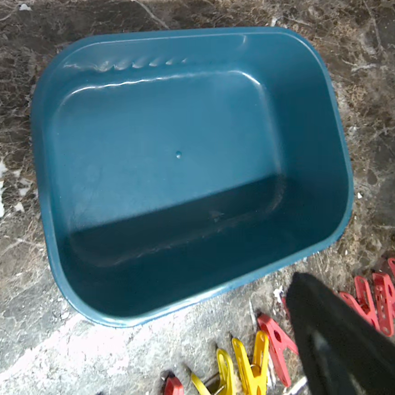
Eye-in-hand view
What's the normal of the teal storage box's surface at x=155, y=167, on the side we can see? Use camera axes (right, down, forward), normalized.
[0.51, 0.05, -0.86]

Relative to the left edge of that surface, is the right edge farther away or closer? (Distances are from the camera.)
Farther away

